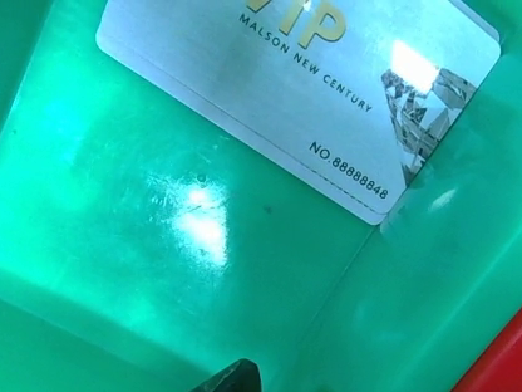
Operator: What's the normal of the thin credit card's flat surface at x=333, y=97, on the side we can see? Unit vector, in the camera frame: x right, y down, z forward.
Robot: (-0.15, 0.22, -0.96)
